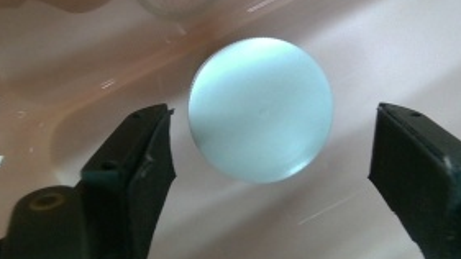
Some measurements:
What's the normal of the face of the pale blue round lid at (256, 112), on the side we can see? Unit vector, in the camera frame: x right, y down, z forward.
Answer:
x=0.09, y=0.12, z=-0.99
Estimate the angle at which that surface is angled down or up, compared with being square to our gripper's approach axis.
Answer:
Up by 14°.
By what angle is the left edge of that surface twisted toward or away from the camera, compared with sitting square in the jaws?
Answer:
Toward the camera by 7°.
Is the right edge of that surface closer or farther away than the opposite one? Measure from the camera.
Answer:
Farther away.
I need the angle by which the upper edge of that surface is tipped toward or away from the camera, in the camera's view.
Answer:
Toward the camera by 4°.
